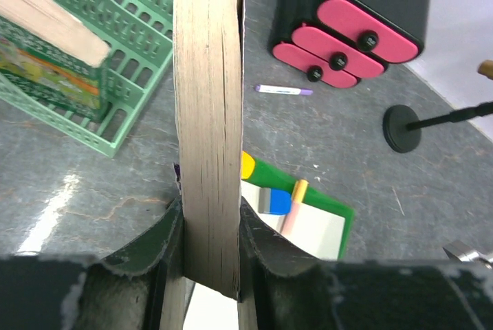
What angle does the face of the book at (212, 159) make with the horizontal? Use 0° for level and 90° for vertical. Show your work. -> Normal (right, down, forward): [-0.17, 0.21, -0.96]
Up: [0.46, -0.11, -0.88]
Result: 42°
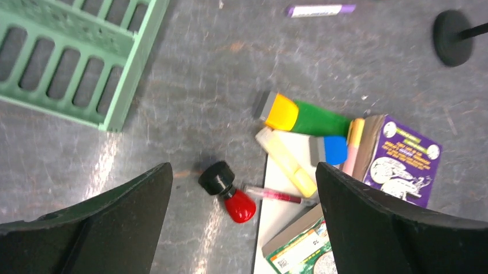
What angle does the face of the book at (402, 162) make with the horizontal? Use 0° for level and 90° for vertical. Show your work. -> Normal (right, down, forward): [0.24, -0.02, -0.97]
Up: [0.35, 0.00, -0.94]
Result: 7°
